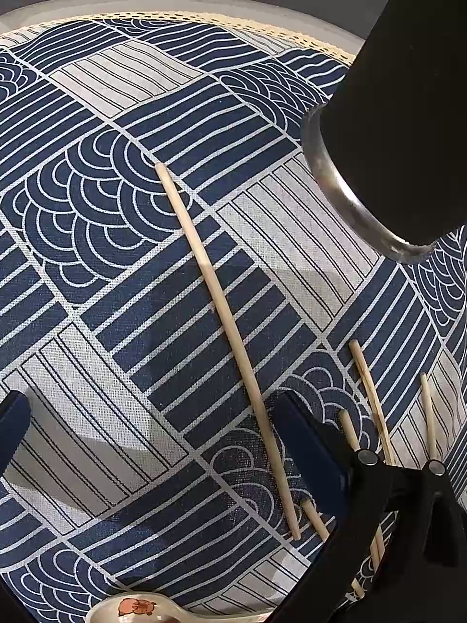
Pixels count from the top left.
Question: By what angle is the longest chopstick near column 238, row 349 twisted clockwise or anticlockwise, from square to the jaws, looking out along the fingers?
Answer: 22° anticlockwise

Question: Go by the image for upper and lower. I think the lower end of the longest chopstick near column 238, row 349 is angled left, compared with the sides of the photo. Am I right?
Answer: no

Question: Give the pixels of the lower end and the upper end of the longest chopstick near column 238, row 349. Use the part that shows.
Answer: column 296, row 540 and column 157, row 162

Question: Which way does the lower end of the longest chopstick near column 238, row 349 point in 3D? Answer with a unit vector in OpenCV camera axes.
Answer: x=0.37, y=0.93, z=-0.03

